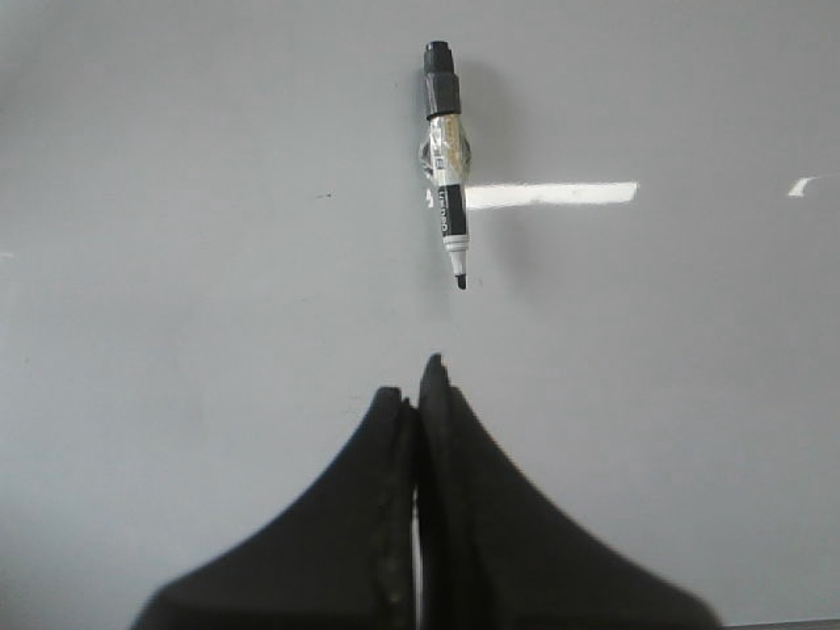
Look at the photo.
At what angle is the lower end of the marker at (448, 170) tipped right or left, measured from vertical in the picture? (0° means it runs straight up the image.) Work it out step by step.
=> Ends: lower (459, 289); upper (435, 41)
Result: 6° right.
